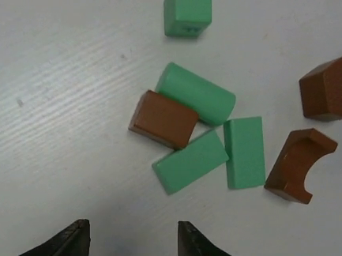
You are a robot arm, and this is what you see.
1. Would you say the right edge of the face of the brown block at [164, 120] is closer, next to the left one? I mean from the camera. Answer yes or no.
no
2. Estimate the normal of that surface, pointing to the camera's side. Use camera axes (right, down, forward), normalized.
x=0.26, y=-0.05, z=-0.96
